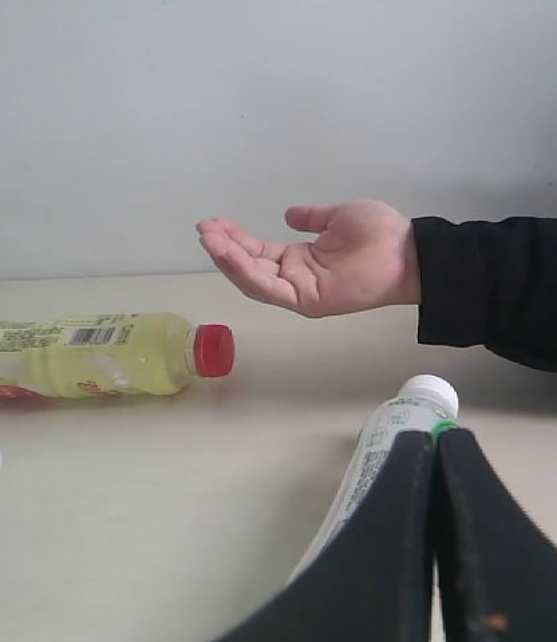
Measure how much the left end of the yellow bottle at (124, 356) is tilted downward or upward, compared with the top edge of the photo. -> Down by 3 degrees
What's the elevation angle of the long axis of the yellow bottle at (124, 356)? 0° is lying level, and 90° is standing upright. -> 2 degrees
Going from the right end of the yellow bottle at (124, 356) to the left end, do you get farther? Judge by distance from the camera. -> Yes
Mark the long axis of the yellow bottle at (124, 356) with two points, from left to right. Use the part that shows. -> (0, 362) and (233, 350)
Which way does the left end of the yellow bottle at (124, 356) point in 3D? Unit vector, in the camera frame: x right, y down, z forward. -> x=-0.99, y=0.04, z=0.16
